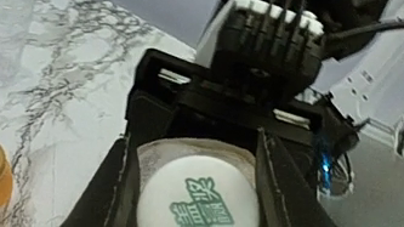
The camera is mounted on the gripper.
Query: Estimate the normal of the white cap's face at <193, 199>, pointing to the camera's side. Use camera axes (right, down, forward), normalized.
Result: [0.12, -0.39, -0.91]
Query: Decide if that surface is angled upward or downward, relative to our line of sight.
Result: up
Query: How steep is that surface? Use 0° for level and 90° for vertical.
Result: 26 degrees
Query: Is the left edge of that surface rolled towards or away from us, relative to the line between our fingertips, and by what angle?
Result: 7 degrees towards
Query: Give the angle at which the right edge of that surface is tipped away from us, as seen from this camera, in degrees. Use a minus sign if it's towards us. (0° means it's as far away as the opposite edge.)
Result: 6
